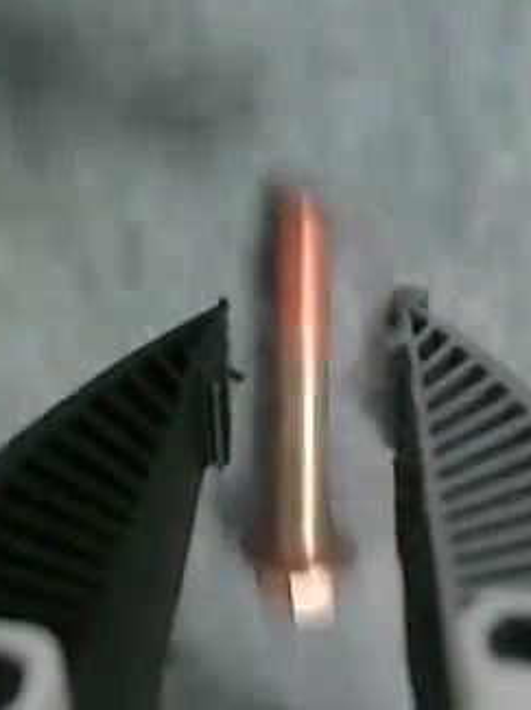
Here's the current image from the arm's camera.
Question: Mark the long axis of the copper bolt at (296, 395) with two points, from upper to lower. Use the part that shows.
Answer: (300, 188) and (290, 623)

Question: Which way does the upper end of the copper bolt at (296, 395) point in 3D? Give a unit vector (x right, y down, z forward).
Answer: x=0.01, y=-0.93, z=-0.36

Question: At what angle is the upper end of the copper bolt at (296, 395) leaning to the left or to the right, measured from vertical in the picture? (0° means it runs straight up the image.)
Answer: 1 deg to the right

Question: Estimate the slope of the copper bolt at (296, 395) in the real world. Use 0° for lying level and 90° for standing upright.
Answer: 1 deg

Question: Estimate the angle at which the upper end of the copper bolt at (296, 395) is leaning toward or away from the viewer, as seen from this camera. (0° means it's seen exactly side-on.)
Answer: 24 deg toward the viewer

